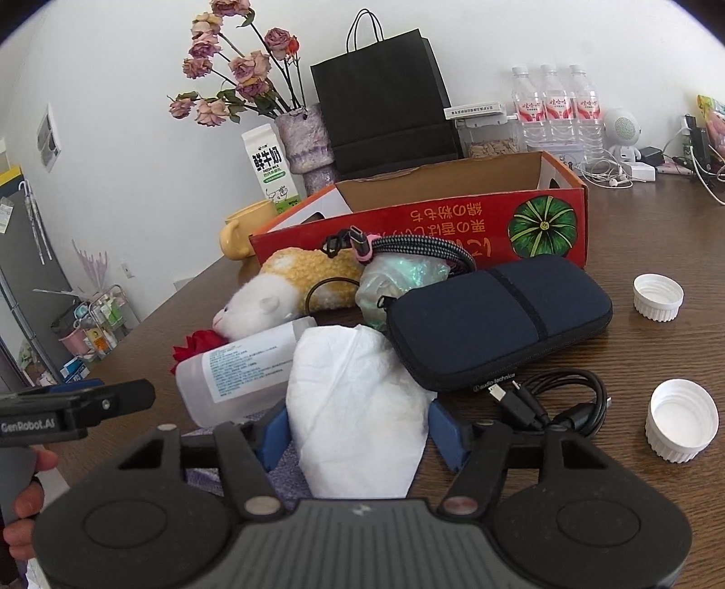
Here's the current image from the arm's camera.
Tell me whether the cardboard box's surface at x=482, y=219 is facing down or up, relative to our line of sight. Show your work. Normal (right, down, forward): x=-0.32, y=0.55, z=-0.77
Result: Down
